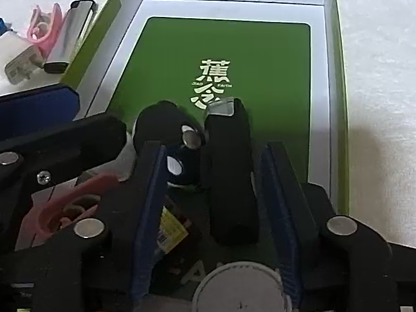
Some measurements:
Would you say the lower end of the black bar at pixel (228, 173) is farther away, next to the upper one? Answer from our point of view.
No
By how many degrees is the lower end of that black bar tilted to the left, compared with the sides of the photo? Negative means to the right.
-3
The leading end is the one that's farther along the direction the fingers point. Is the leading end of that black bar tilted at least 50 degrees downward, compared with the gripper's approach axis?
No
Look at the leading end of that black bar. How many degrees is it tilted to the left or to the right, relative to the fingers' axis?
Left by 2 degrees
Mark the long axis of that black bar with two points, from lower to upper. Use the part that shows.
(232, 247) and (224, 99)
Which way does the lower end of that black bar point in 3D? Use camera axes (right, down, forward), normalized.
(0.02, 0.85, -0.52)
